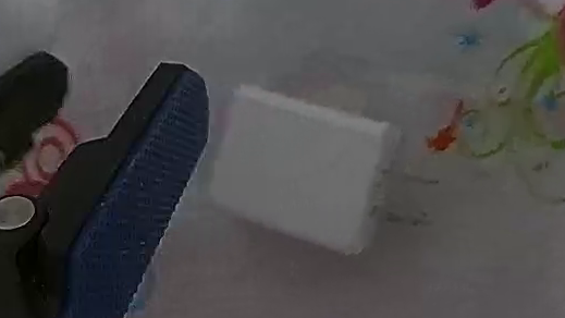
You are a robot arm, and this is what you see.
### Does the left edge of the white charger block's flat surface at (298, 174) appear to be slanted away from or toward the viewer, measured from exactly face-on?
away

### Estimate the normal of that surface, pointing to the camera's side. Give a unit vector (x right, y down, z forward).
x=-0.34, y=-0.01, z=-0.94

